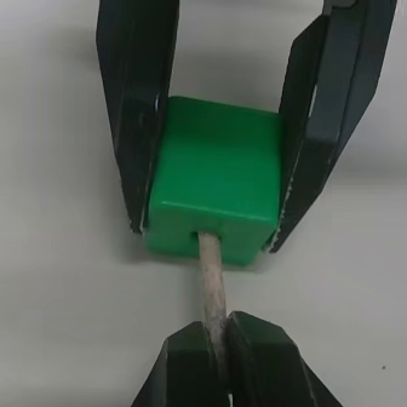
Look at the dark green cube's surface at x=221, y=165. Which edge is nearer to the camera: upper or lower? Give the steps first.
Normal (right, down, forward): [0.12, -0.50, -0.86]
Result: The lower edge
